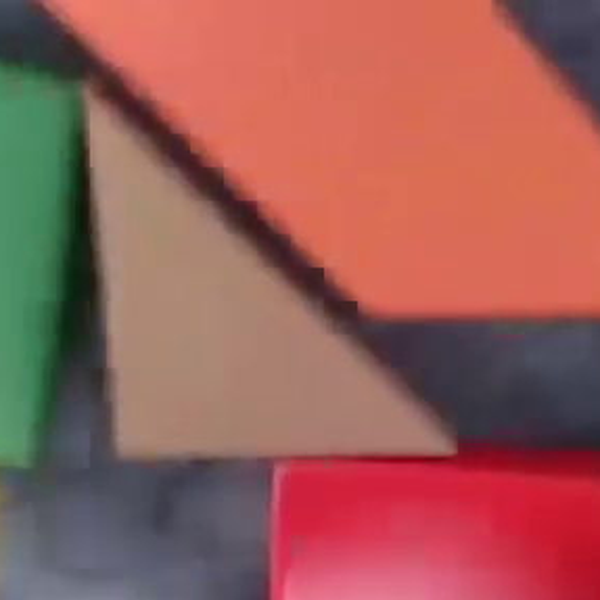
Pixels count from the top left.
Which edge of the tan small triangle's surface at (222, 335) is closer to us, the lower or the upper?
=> upper
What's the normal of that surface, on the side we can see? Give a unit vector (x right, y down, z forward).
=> [0.02, 0.29, -0.96]
